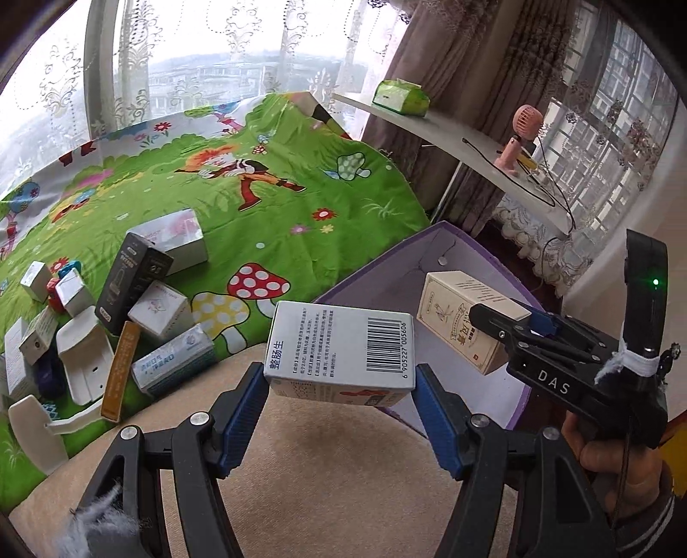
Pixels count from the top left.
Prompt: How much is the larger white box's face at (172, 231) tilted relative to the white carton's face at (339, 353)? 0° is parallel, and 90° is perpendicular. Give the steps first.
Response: Normal (right, down, forward): [0.25, -0.65, -0.72]
Other normal: [0.06, -0.61, -0.79]
Result: 12 deg

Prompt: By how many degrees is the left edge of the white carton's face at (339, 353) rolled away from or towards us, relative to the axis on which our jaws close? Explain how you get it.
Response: Normal (right, down, forward): [0.06, -0.61, -0.79]
Line between the fingertips: [1.00, 0.01, 0.03]
Result: towards by 2 deg

